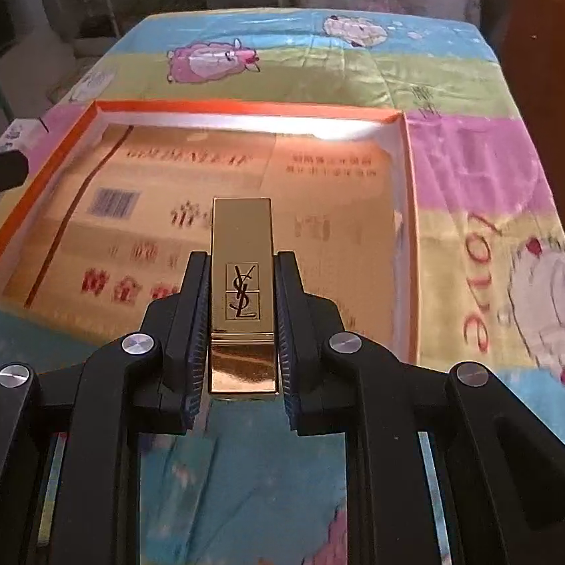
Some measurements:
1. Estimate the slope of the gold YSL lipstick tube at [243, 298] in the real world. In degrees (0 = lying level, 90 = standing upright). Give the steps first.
Ends: lower [248, 397]; upper [238, 198]
Axis, upper to lower (right, down, forward): [0.09, 0.92, -0.38]
Up: [-0.03, -0.51, -0.86]
Result: 8°
